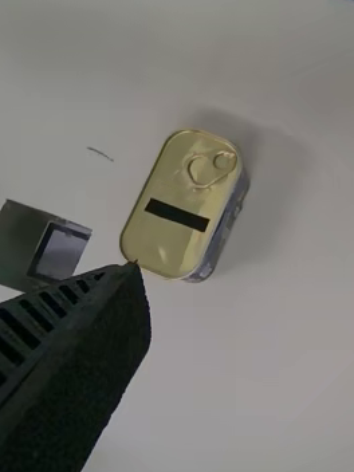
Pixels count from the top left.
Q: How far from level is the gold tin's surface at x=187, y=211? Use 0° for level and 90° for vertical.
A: 2 deg
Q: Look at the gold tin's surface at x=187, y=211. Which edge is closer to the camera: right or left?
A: Right
